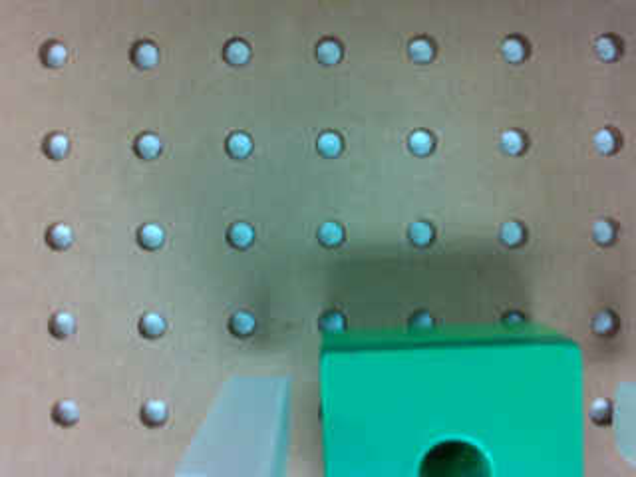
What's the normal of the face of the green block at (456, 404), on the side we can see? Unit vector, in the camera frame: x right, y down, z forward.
x=-0.01, y=0.04, z=-1.00
